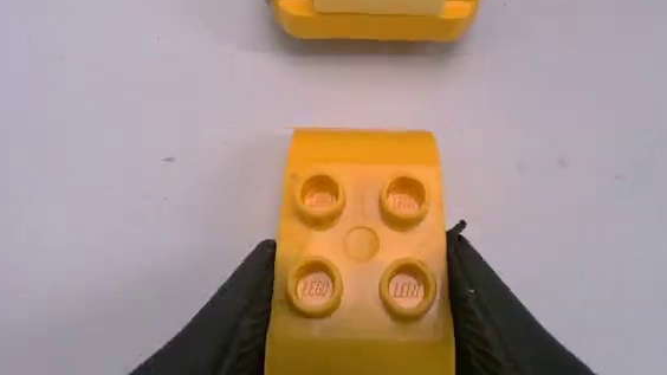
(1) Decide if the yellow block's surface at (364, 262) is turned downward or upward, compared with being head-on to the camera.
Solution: Up.
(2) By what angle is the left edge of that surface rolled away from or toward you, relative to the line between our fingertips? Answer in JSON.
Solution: {"direction": "toward", "degrees": 3}
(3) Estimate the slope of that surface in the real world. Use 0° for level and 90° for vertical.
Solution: 1 deg.
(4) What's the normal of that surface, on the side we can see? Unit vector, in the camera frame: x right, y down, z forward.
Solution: x=-0.01, y=-0.35, z=-0.94
